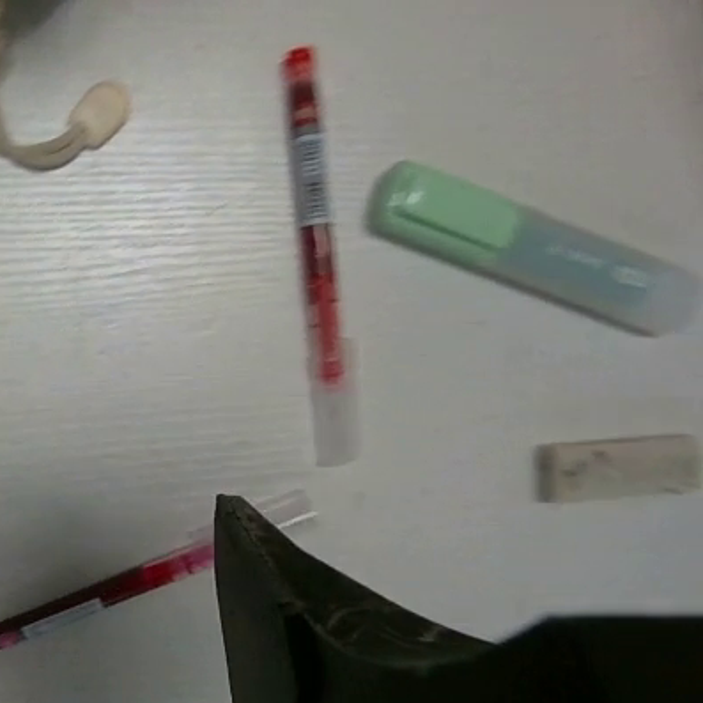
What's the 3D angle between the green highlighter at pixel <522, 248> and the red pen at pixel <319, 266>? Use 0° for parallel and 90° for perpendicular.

63°

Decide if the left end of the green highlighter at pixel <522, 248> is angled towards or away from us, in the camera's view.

towards

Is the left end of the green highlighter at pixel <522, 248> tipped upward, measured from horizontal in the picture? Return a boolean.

true

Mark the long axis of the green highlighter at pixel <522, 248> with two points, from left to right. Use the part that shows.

<375, 189> and <693, 316>

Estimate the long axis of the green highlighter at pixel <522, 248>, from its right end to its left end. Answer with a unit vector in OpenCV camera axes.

(-0.87, -0.34, -0.36)

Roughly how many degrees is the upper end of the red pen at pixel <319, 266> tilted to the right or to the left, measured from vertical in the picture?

left by 5°

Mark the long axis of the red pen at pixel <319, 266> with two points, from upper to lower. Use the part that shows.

<299, 47> and <337, 464>

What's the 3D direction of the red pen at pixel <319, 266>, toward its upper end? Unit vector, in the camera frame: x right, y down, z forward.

(-0.09, -0.99, -0.09)

